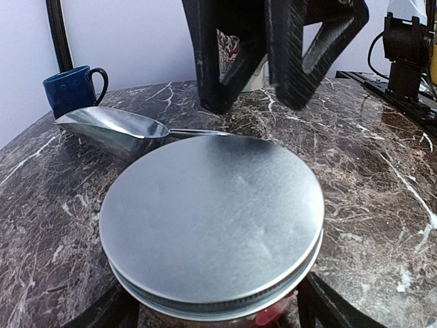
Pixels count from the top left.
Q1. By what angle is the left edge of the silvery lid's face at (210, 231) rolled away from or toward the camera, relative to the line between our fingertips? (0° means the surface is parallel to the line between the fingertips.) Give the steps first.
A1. Normal (right, down, forward): x=-0.09, y=-0.76, z=-0.65
Line between the fingertips: x=1.00, y=-0.02, z=0.01
Result: 4 degrees away

